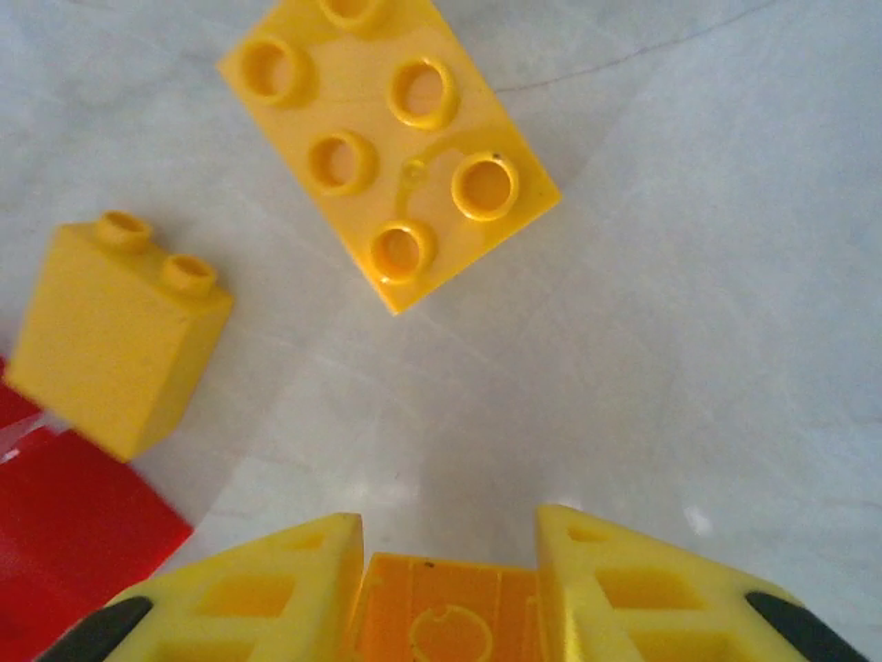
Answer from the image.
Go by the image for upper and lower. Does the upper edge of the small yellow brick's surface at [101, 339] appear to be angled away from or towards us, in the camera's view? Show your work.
Normal (right, down, forward): (-0.16, 0.25, -0.96)
Result: towards us

